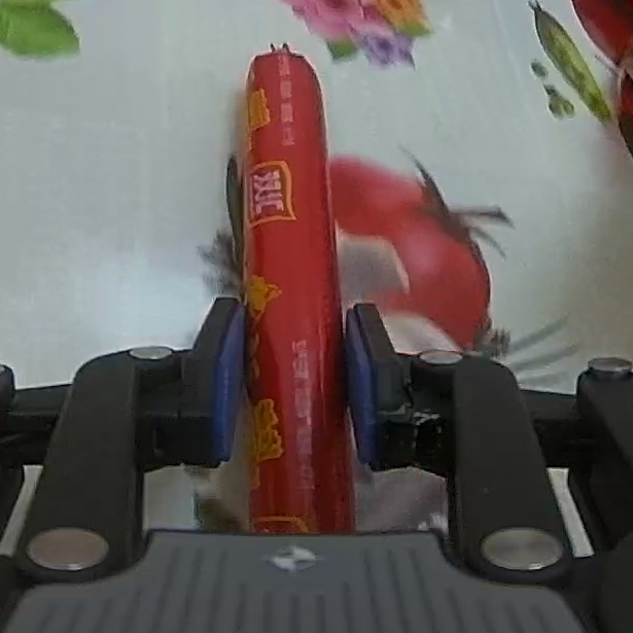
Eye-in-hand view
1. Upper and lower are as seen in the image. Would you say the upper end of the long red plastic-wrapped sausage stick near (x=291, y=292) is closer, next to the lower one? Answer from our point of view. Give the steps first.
Ends: upper (x=276, y=48); lower (x=308, y=535)
Axis, lower to upper (right, down, forward): [-0.08, -0.90, 0.43]
Result: nope
